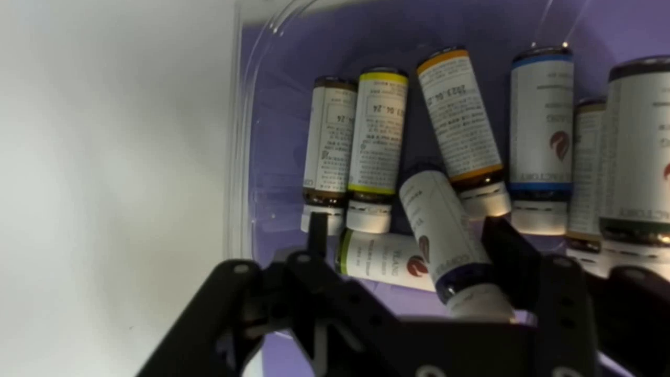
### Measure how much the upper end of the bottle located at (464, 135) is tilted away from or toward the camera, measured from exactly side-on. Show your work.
Ends: upper (439, 50); lower (488, 218)
Axis, lower to upper (right, down, forward): (-0.27, -0.96, 0.05)
Result: 5° away from the camera

